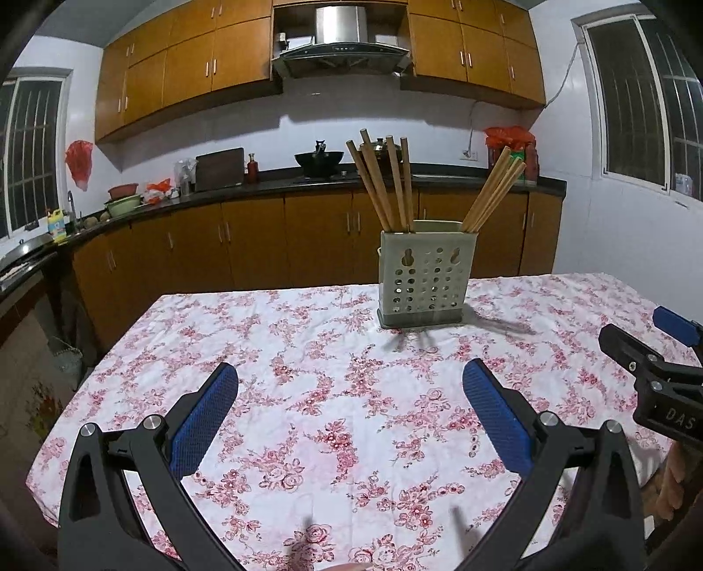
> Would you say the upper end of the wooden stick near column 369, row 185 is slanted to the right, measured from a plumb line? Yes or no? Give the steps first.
Ends: upper column 349, row 140; lower column 387, row 232
Axis, lower to upper (right, down, forward): [-0.37, -0.66, -0.65]
Up: [-0.03, -0.90, -0.43]
Result: no
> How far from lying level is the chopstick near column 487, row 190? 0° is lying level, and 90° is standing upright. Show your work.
Ends: upper column 510, row 148; lower column 462, row 232
Axis, lower to upper (right, down, forward): [0.34, -0.72, -0.61]
Up: [-0.03, -0.90, -0.43]
Result: 64°
